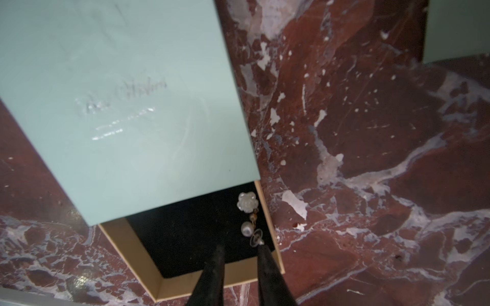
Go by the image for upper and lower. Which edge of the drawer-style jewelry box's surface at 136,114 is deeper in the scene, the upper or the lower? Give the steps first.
Normal (right, down, forward): (0.02, 0.33, -0.94)
Result: The lower edge.
